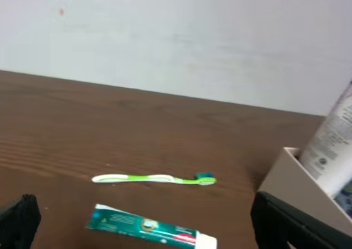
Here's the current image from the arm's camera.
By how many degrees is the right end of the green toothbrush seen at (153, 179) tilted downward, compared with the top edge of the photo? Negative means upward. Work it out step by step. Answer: Ends: right (216, 180); left (92, 177)
Result: 1
